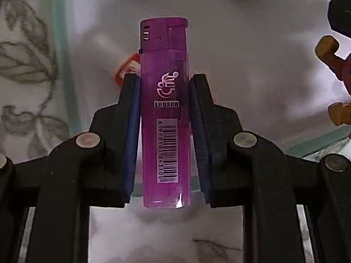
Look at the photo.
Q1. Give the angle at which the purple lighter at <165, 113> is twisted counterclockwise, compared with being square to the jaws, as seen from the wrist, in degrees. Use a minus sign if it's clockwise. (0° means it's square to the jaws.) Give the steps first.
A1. Ends: upper <162, 17>; lower <169, 207>
Axis, lower to upper (right, down, forward): [-0.04, -1.00, -0.07]
Fingers: [-0.05, -0.63, 0.78]
Result: 2

